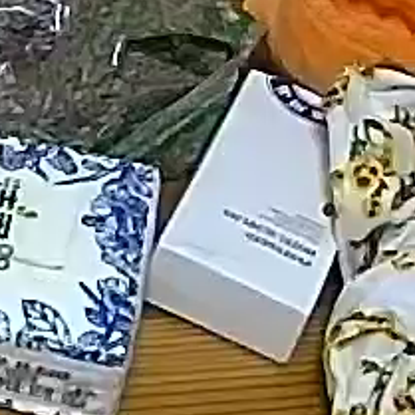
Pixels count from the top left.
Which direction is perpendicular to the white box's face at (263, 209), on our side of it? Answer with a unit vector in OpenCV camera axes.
(0.24, -0.67, -0.70)
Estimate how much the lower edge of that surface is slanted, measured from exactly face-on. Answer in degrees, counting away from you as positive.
-44
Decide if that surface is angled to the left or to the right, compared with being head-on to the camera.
Right
